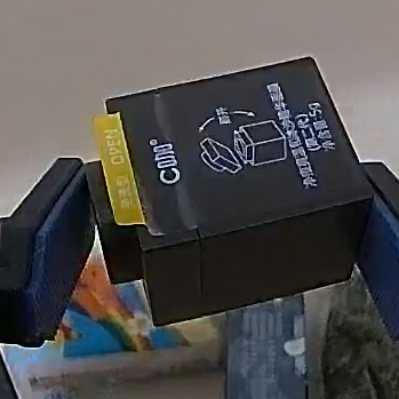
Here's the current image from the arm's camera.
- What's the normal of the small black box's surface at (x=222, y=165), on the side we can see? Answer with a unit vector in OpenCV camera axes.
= [-0.09, -0.50, -0.86]
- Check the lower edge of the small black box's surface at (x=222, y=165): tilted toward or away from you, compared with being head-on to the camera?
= Toward.
